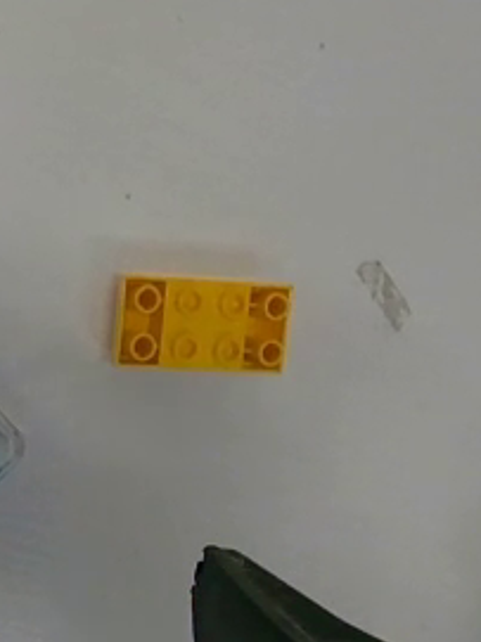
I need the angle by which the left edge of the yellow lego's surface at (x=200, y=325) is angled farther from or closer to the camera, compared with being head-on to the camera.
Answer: 25 degrees closer.
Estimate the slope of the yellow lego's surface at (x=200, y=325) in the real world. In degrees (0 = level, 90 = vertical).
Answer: 2 degrees.
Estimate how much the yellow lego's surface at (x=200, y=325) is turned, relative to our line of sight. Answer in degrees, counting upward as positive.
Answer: -3
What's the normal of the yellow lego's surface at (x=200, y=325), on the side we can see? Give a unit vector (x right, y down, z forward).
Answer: (0.45, 0.04, -0.89)
